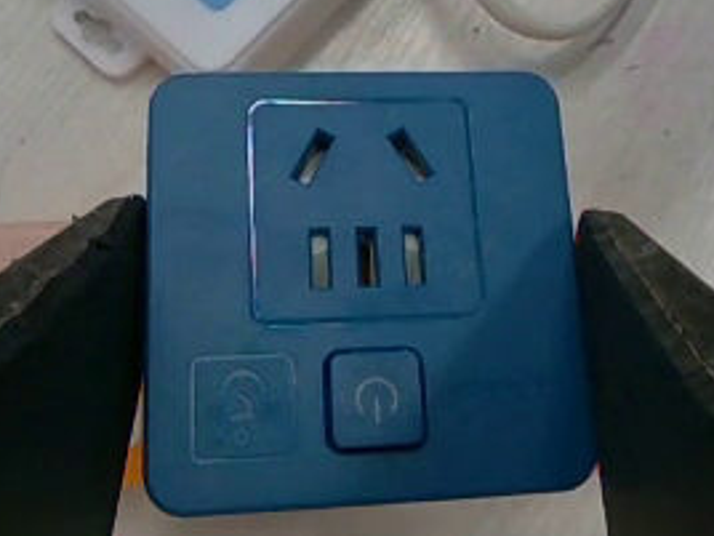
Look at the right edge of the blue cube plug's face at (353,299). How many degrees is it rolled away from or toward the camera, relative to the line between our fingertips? 7 degrees away
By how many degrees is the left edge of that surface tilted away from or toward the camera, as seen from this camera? 4 degrees toward
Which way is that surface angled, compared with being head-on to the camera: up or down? up
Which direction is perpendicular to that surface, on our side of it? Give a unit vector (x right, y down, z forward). [0.07, -0.21, -0.97]
